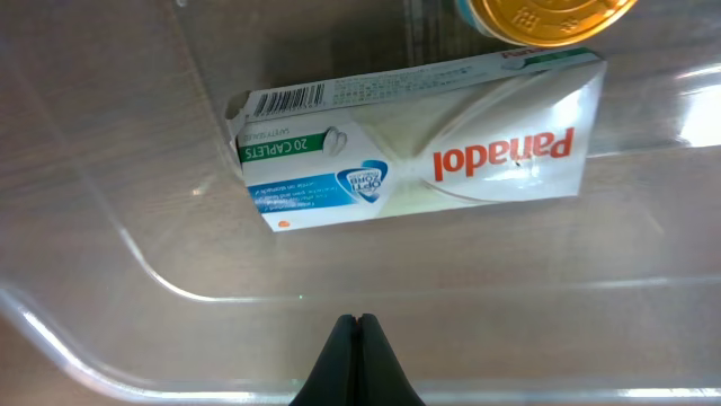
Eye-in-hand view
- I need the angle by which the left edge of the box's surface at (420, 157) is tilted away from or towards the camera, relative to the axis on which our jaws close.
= 1° away from the camera
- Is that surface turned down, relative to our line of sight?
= Yes
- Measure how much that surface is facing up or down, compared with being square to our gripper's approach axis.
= 2° down
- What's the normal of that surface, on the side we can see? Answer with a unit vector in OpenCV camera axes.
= (-0.03, 0.47, -0.88)
